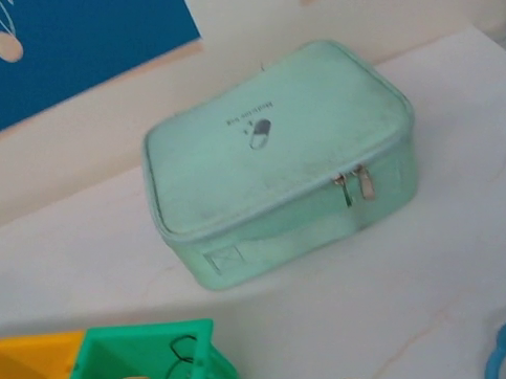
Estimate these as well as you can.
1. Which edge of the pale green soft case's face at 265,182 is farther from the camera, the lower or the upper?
The upper edge.
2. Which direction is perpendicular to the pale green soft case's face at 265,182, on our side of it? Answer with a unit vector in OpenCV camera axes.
x=-0.36, y=-0.67, z=-0.65
